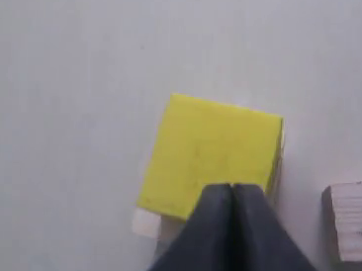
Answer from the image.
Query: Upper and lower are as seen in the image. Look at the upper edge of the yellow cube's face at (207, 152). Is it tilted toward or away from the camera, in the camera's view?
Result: away
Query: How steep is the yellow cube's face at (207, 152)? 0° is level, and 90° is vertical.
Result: 2 degrees
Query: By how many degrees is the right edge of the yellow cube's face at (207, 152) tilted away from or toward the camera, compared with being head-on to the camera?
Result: 8 degrees toward
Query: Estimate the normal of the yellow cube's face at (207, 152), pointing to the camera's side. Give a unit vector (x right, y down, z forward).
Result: (-0.18, -0.22, -0.96)
